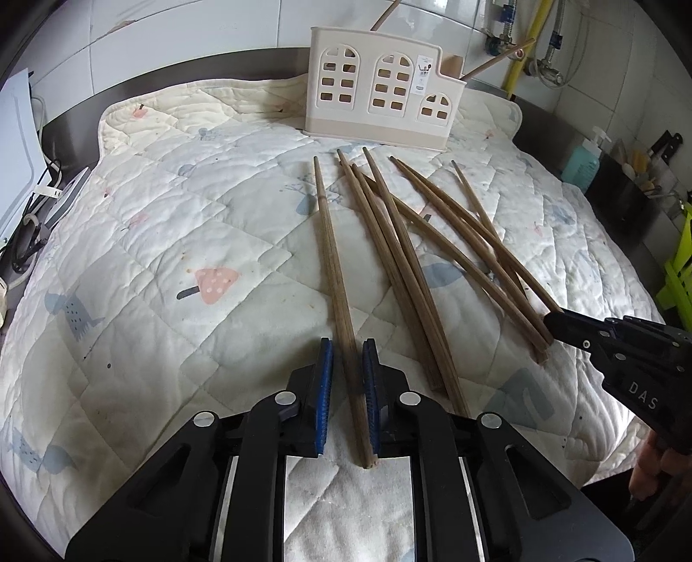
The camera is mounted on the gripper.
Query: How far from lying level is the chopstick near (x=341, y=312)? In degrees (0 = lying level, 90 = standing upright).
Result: 1°.
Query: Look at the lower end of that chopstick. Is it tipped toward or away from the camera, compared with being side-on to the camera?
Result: Toward.
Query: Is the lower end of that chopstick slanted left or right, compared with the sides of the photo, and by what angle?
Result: Right by 10°.
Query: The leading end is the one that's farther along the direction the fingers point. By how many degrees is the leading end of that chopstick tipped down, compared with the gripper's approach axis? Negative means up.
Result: -38
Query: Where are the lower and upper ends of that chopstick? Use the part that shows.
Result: (x=370, y=467) and (x=315, y=156)
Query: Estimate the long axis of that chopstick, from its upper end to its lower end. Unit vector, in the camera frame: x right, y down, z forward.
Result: [0.16, 0.79, -0.59]
